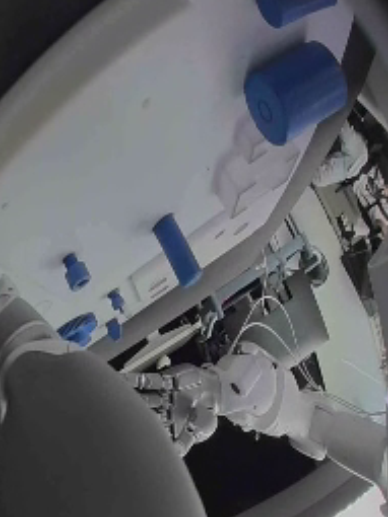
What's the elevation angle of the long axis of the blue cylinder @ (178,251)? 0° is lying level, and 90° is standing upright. 88 degrees
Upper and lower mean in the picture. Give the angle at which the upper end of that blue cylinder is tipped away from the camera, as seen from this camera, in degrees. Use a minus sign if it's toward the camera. 15
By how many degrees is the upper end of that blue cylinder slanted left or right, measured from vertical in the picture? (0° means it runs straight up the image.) left by 27 degrees
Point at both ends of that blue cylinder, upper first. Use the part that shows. (161,219) and (194,284)
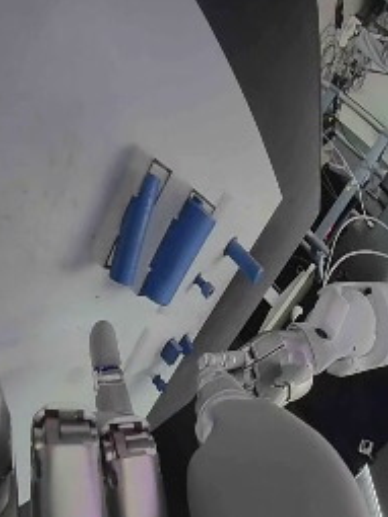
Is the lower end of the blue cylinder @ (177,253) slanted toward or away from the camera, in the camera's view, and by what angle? away by 12 degrees
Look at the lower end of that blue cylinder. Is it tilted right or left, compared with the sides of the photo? left
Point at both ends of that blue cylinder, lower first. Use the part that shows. (151,302) and (204,204)
